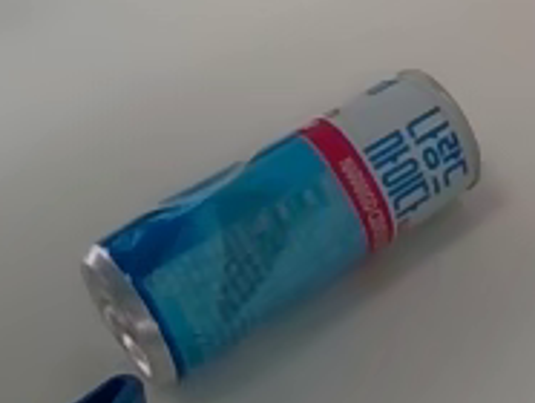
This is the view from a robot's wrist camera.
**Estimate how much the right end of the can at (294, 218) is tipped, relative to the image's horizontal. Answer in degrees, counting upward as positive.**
31

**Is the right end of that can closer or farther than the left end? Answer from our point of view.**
Farther

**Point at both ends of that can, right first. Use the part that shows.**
(463, 114) and (110, 330)

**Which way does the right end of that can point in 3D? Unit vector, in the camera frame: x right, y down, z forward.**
(0.83, -0.50, 0.25)

